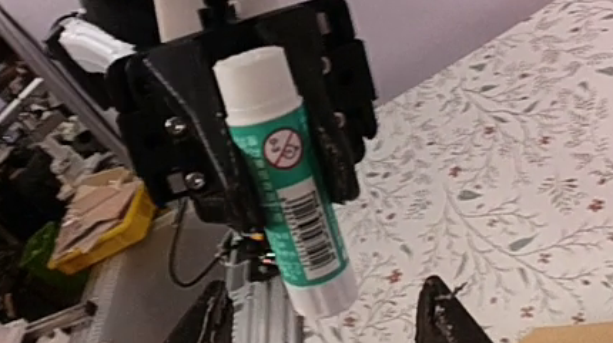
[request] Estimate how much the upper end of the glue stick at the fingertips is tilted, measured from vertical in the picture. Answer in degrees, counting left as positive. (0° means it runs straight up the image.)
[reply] 18
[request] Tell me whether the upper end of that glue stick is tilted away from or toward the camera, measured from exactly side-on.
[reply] toward
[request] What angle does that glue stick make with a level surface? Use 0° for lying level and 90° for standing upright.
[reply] 65°
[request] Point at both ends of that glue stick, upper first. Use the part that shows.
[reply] (247,51) and (331,315)
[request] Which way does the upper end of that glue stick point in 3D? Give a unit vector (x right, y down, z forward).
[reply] (-0.26, -0.89, -0.38)
